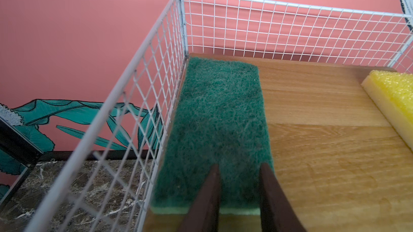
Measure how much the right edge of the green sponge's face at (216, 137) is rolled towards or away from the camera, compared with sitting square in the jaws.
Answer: away by 8°
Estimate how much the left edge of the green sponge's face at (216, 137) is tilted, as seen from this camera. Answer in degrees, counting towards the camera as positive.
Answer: 3
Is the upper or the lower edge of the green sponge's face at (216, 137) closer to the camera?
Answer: lower
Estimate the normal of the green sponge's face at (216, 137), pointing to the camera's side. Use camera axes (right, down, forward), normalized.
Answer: x=0.00, y=-0.56, z=-0.83
